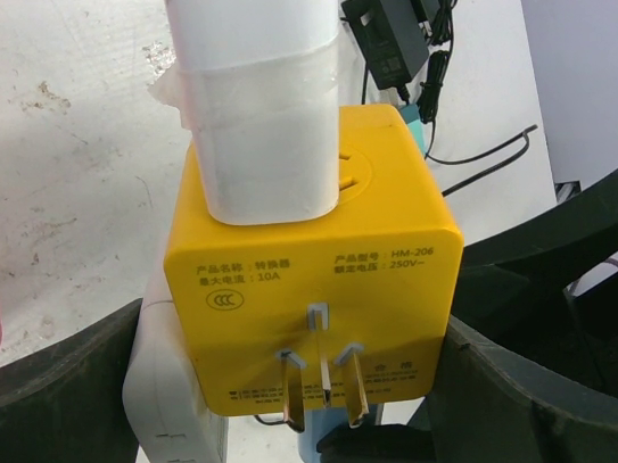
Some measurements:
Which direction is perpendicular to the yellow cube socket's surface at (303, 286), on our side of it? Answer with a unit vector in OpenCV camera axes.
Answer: x=0.10, y=0.57, z=-0.82
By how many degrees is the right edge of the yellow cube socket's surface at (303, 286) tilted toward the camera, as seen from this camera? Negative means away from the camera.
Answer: -7
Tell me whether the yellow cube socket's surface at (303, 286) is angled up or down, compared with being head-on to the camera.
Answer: Down
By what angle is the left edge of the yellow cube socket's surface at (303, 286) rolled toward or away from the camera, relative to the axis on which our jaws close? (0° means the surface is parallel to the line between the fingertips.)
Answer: 6° toward the camera
